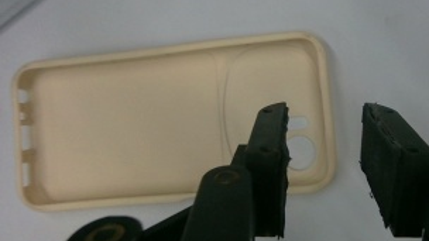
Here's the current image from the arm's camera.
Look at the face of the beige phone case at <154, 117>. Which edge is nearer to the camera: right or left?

The right edge.

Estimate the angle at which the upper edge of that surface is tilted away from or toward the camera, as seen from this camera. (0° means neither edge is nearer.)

Away from the camera by 1 degree.

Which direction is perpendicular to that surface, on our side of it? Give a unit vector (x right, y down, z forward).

x=-0.33, y=0.00, z=-0.95

